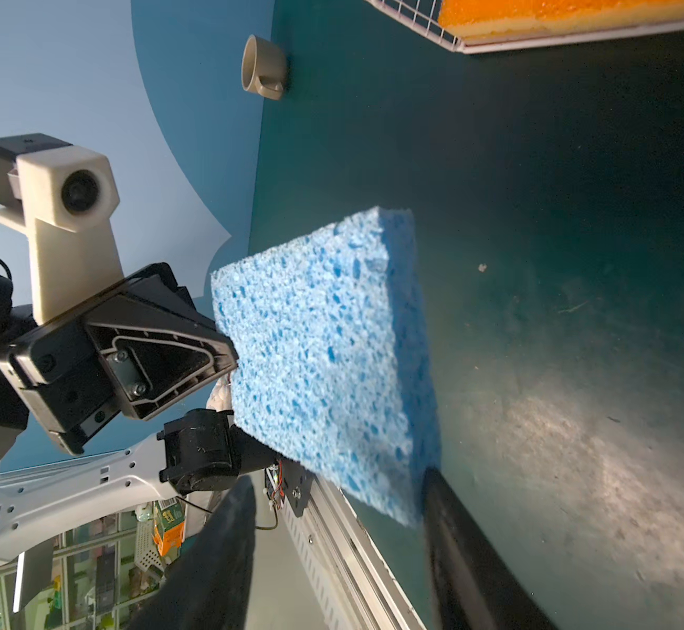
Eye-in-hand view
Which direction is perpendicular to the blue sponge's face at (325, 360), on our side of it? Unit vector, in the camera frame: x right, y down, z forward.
(-0.73, 0.20, -0.66)
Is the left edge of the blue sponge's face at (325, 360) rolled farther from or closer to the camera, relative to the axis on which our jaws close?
farther
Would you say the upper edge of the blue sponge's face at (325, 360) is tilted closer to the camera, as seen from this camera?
yes
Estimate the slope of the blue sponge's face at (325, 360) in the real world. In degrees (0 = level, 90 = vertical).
14 degrees
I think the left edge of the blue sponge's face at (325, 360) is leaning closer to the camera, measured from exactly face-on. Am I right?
no
